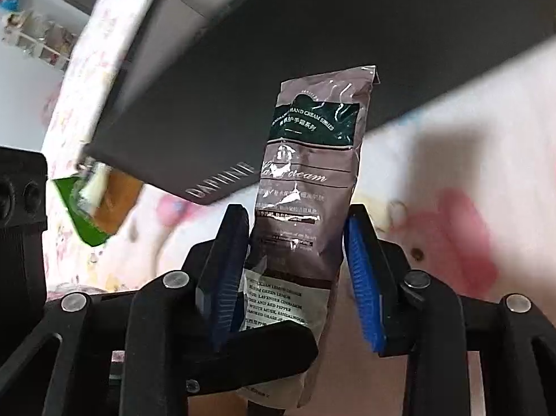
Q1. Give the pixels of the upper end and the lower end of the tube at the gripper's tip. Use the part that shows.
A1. <329, 56> and <274, 337>

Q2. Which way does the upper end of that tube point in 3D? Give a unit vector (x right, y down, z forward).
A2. [0.20, -0.98, -0.03]

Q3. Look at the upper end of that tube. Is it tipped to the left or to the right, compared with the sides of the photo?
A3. to the right

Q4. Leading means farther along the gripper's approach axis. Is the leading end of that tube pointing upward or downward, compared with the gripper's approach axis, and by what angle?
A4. 62° upward

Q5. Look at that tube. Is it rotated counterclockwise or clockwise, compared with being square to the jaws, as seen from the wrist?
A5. clockwise

